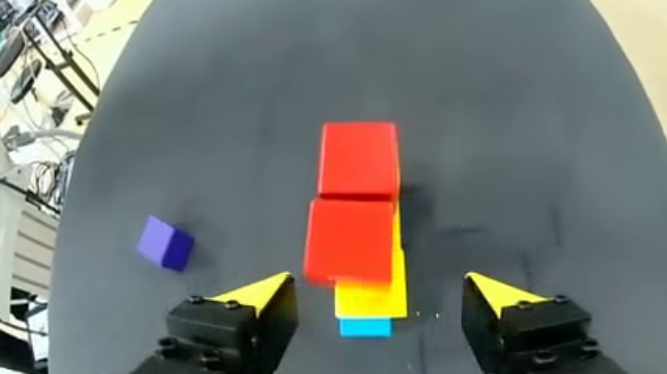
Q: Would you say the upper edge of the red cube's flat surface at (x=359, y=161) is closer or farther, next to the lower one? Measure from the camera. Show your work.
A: Normal (right, down, forward): [-0.17, -0.36, -0.92]
Result: farther
